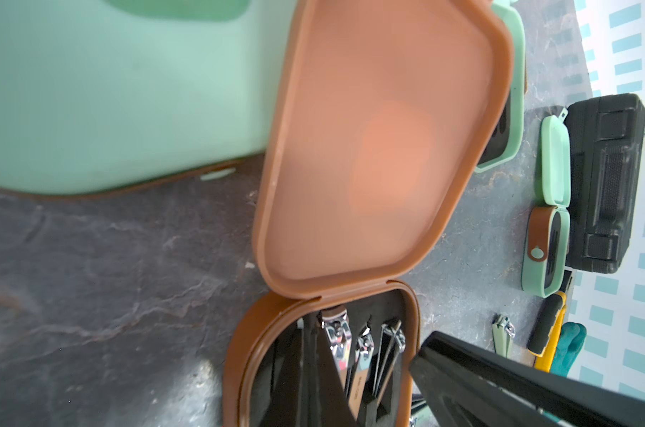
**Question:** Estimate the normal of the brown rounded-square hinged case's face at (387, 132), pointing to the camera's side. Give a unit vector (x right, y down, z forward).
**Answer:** x=0.49, y=0.40, z=-0.77

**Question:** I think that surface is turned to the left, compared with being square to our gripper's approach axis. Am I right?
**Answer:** No

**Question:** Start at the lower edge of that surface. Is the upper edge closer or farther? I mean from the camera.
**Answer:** Closer

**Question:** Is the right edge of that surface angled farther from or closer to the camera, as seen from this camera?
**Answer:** Farther

